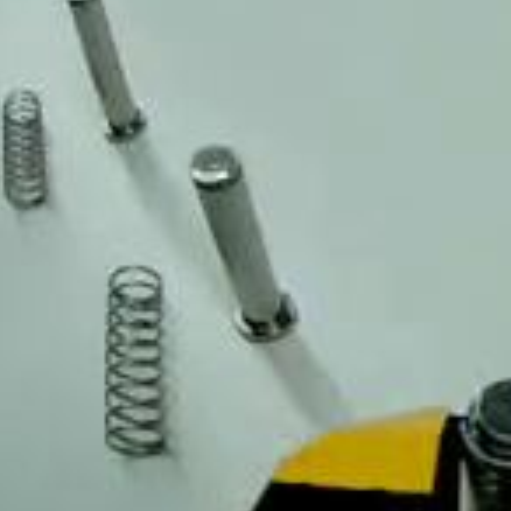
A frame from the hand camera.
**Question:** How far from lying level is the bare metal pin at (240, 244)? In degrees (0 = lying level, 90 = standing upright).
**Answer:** 89°.

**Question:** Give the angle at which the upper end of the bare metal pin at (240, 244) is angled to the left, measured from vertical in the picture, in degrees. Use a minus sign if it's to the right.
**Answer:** 18

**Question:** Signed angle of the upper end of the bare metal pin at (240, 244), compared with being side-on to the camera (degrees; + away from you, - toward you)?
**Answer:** -49

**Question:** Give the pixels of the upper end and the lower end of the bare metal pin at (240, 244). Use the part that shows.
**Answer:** (210, 146) and (274, 340)

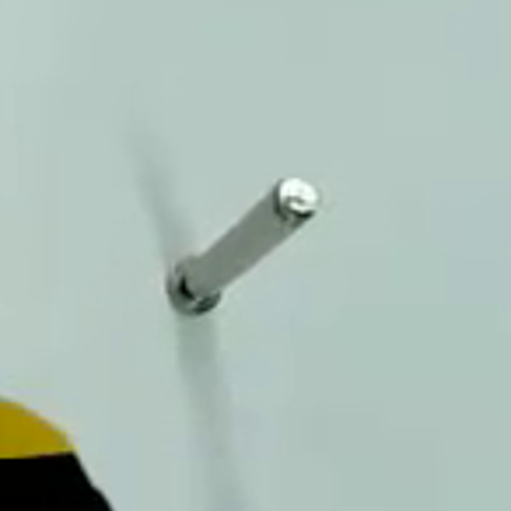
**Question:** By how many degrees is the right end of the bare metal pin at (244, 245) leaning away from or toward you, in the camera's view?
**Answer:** 54° toward.

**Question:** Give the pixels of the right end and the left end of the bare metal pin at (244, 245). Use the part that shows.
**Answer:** (311, 184) and (173, 303)

